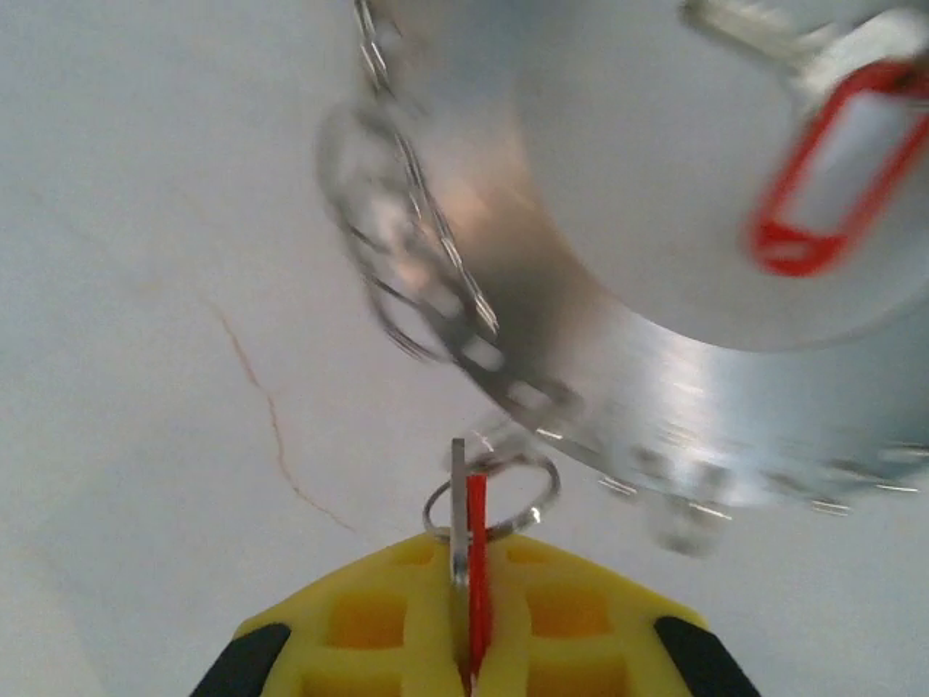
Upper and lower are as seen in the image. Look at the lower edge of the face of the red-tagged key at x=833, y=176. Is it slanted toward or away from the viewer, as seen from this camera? Away from the viewer.
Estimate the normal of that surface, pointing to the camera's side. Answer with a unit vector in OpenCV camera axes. (-0.19, 0.43, -0.88)
